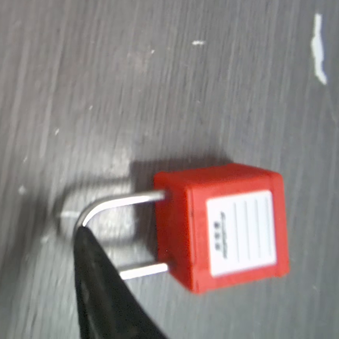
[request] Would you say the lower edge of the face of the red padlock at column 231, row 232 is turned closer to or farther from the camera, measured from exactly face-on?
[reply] Farther.
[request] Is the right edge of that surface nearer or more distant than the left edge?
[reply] More distant.
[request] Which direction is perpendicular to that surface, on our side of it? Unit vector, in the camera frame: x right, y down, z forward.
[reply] x=0.61, y=0.18, z=-0.77
